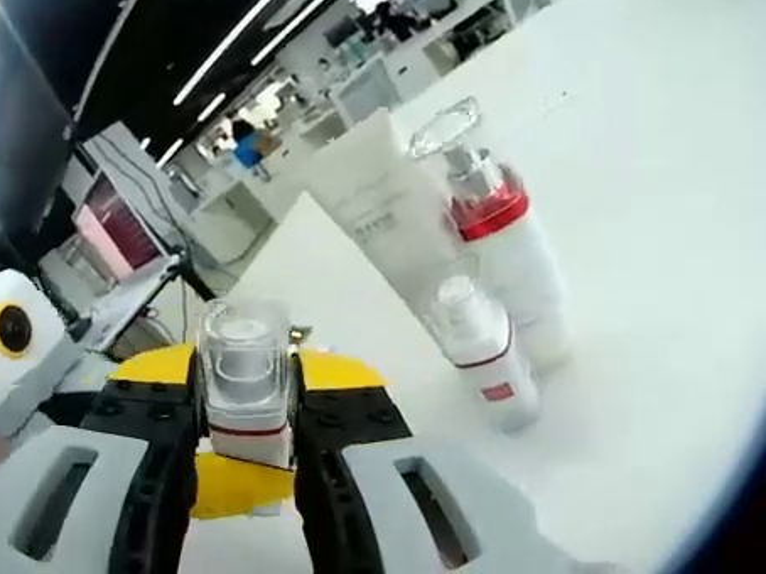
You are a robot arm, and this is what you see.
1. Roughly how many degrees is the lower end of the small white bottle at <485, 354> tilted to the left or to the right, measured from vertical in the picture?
to the right by 30°
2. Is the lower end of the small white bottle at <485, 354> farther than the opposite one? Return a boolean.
true
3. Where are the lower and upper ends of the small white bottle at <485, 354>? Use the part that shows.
<523, 427> and <440, 282>
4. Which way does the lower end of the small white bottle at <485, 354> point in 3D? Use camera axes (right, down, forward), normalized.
x=0.55, y=0.71, z=0.44
